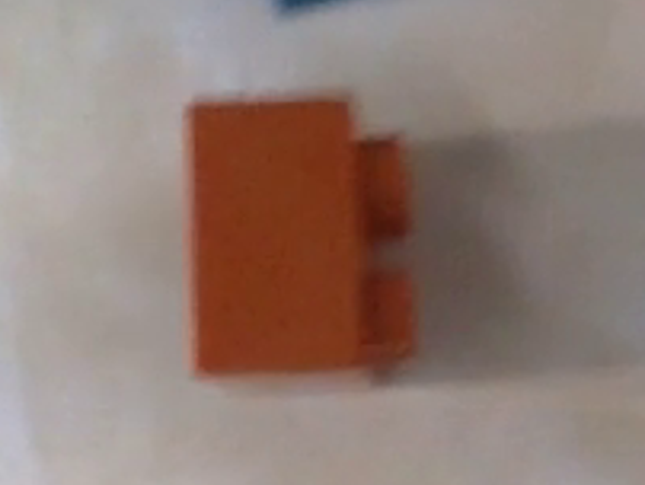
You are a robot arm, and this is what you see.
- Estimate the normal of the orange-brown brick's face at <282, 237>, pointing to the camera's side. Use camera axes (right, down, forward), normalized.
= x=-0.09, y=-0.16, z=-0.98
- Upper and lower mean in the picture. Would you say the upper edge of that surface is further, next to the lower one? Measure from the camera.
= Yes.
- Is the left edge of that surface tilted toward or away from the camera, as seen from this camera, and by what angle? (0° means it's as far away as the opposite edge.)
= Away from the camera by 7 degrees.
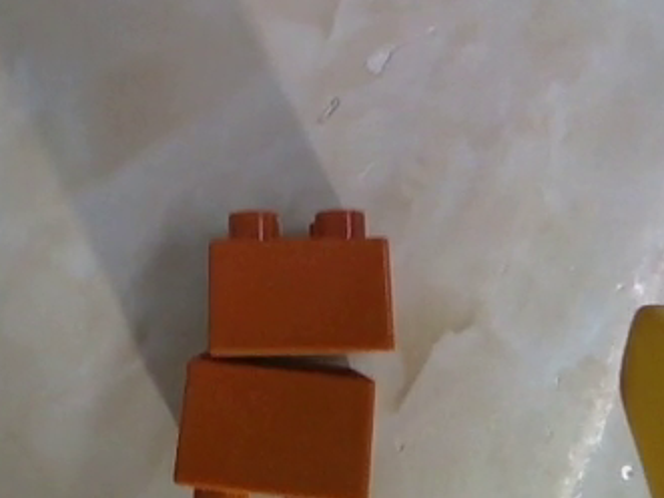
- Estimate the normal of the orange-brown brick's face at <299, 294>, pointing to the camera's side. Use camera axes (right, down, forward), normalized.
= x=0.08, y=-0.10, z=-0.99
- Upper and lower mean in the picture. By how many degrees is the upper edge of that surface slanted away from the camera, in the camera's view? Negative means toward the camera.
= 2
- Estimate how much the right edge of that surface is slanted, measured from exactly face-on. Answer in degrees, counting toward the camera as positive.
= -2
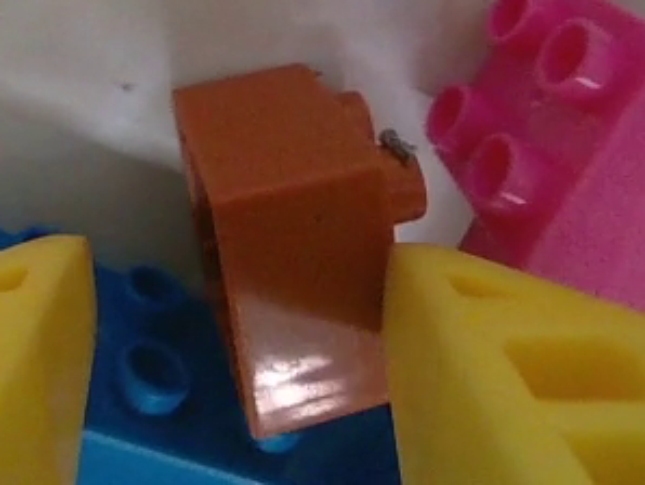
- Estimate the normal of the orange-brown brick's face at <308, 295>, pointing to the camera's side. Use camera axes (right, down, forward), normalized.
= x=0.22, y=0.42, z=-0.88
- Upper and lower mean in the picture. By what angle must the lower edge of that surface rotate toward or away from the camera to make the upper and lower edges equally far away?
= Turn it toward the camera by 29 degrees.
